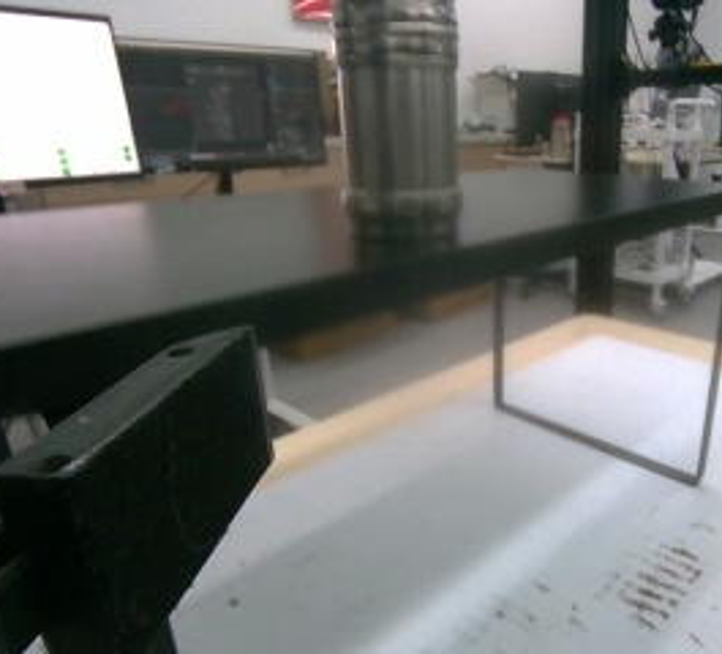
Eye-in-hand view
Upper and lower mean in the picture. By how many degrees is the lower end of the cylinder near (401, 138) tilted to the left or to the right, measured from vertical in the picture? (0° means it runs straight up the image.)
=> 4° right
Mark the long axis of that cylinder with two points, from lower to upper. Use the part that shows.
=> (409, 260) and (391, 1)
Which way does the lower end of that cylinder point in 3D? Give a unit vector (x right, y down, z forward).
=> [0.09, 0.95, 0.30]
